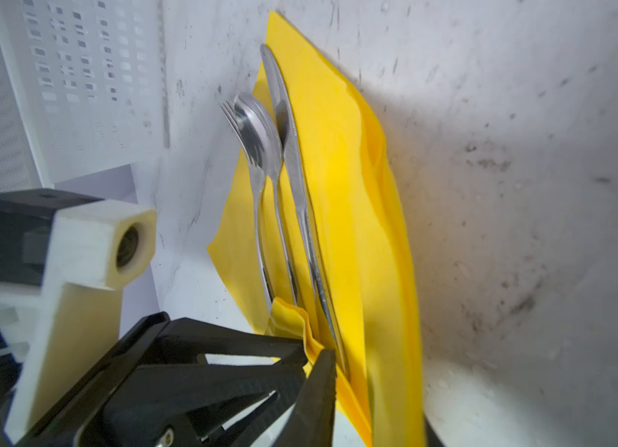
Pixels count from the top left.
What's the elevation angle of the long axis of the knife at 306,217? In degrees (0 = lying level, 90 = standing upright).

0°

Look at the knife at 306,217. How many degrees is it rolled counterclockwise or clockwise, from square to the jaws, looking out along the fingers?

15° counterclockwise

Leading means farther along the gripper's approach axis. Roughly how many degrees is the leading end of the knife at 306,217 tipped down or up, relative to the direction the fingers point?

63° up

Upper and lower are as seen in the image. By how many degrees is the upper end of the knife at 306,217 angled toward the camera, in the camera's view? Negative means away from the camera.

-4

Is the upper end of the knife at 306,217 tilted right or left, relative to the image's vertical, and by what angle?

13° left

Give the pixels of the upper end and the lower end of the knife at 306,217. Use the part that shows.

266,43 and 343,381

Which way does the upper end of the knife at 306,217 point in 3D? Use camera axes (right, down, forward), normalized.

(-0.23, -0.97, 0.02)

